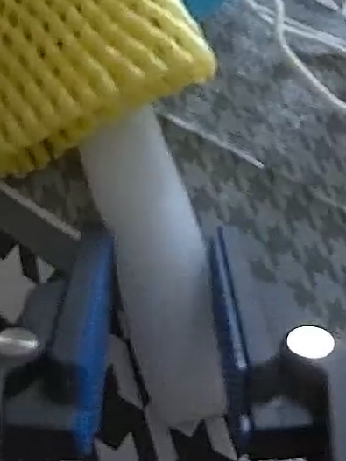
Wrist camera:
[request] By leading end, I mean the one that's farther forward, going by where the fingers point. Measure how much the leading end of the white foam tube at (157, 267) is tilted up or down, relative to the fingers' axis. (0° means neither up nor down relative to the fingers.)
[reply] Up by 42°.
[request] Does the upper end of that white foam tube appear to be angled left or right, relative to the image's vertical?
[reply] Left.
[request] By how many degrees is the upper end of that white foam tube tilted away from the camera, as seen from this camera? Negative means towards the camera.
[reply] 17
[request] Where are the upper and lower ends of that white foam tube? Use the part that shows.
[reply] (119, 112) and (197, 420)
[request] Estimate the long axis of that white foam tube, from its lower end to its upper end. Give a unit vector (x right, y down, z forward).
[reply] (-0.24, -0.91, 0.33)
